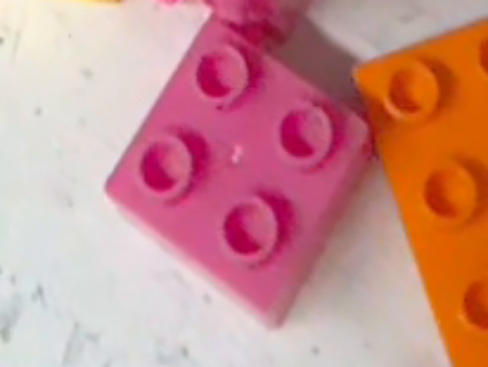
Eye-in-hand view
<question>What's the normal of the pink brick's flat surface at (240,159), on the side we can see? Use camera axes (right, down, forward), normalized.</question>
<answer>(-0.13, -0.19, -0.97)</answer>
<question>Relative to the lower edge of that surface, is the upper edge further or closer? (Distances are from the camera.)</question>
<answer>Further</answer>
